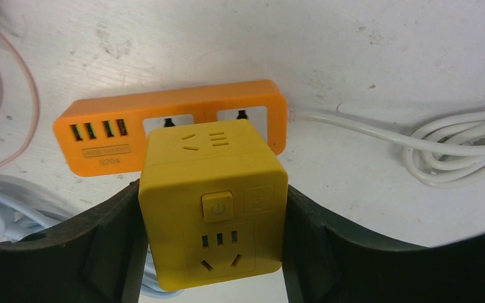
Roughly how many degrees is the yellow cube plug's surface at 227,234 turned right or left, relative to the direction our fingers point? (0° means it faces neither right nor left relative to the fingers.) Right by 9°
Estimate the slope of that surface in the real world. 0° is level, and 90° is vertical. 7°
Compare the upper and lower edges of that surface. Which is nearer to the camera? Upper
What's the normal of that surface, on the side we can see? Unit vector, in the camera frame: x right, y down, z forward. [0.22, 0.42, -0.88]
